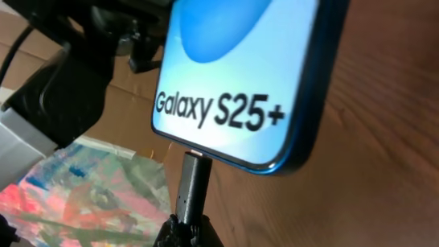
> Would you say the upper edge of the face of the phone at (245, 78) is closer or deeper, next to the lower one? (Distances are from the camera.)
Deeper.
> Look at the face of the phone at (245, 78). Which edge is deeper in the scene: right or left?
Left.
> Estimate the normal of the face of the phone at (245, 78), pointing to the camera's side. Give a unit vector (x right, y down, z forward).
(-0.70, -0.17, -0.69)
